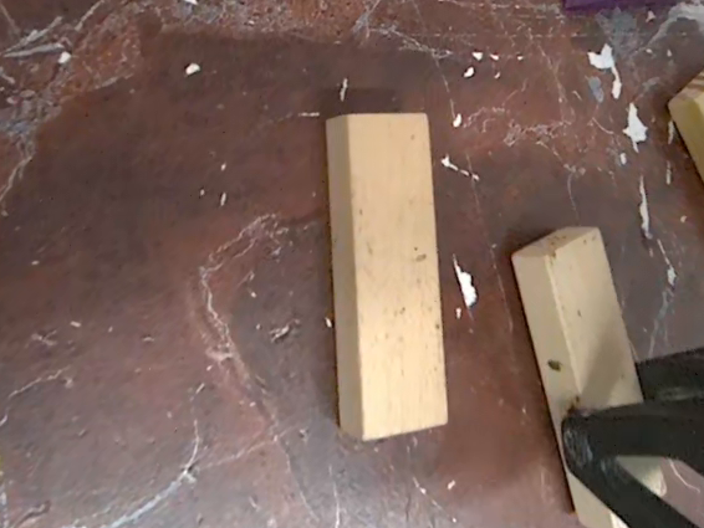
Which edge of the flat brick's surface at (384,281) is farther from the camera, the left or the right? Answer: Right.
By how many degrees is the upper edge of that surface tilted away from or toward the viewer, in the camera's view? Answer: Toward by 3°.
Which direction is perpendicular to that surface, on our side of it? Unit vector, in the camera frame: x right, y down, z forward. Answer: (0.45, 0.03, -0.89)
